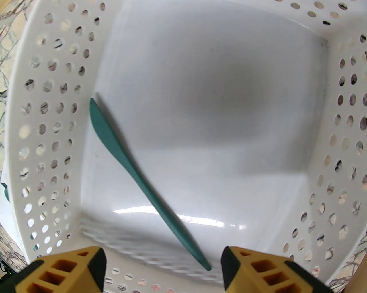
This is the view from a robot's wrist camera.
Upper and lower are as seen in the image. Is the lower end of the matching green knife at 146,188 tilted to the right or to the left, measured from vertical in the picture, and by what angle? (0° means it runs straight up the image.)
right by 37 deg

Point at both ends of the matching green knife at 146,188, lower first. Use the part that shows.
212,268 and 86,101

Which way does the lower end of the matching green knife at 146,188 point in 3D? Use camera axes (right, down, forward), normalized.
[0.59, 0.81, 0.05]

